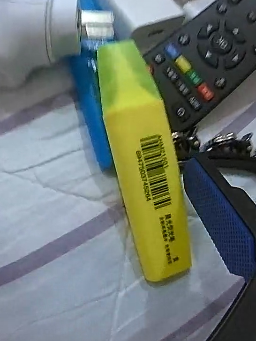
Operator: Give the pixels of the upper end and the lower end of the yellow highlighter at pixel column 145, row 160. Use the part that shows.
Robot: column 115, row 41 and column 166, row 279
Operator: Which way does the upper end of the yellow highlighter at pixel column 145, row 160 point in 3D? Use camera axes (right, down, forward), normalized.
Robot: (-0.21, -0.98, -0.02)
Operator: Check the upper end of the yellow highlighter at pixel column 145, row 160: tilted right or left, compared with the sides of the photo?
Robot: Left.
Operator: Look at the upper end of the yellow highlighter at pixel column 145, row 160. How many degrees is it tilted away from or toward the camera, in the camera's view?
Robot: 0°.
